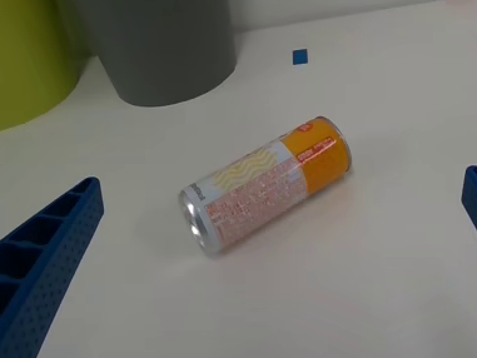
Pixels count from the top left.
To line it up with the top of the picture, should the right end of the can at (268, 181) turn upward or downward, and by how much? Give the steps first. Ends: right (342, 135); left (191, 230)
Result: Turn it down by 32 degrees.
